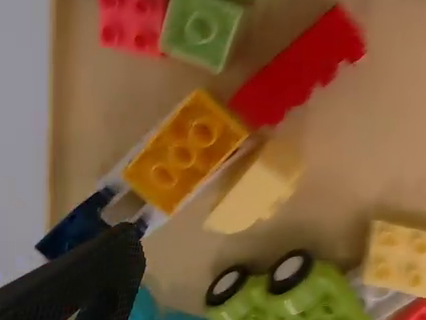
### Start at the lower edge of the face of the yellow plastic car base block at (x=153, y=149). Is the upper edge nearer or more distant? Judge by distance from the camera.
Nearer

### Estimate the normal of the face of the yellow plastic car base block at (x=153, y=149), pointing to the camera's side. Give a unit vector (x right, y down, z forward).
x=-0.31, y=0.37, z=-0.88

